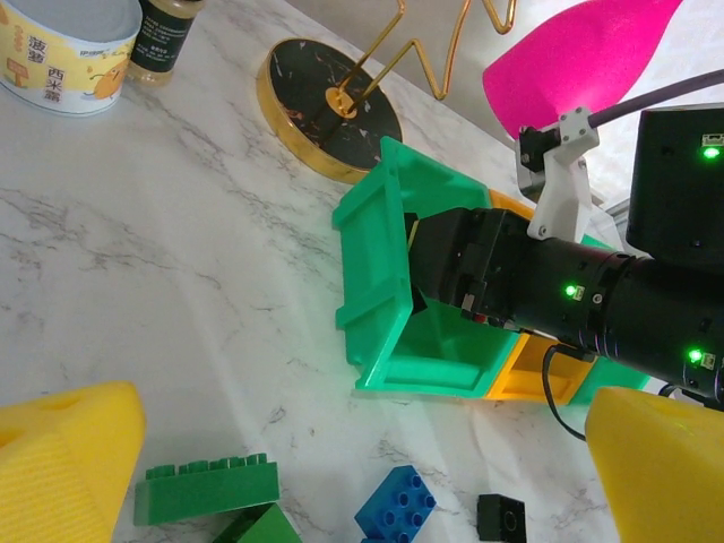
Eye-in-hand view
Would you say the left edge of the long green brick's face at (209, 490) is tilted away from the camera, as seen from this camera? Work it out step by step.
Normal (right, down, forward): (0.58, -0.41, -0.71)
Result: Nope

